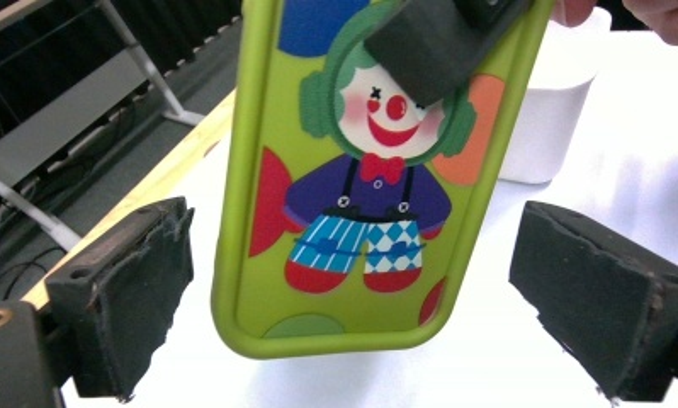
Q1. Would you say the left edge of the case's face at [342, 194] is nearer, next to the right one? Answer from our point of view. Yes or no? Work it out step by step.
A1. Normal (right, down, forward): x=0.28, y=0.33, z=-0.90
Result: yes

